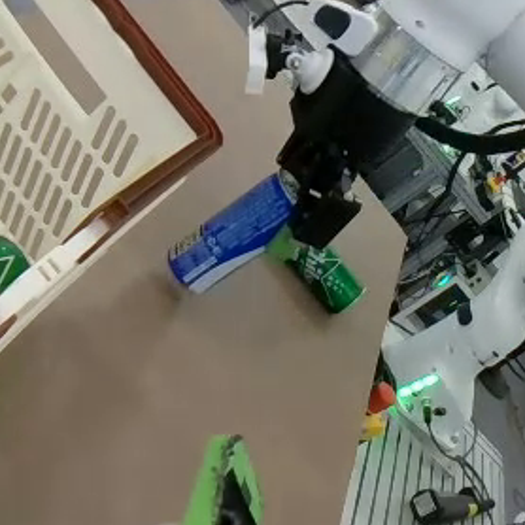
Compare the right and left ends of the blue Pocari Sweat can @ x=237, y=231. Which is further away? Left.
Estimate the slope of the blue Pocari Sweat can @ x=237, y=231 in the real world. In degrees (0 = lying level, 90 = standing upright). 84°.
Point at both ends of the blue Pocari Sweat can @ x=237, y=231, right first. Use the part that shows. x=295, y=182 and x=179, y=282
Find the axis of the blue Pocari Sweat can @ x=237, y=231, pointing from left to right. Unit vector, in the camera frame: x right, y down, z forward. (0.71, -0.59, -0.38)
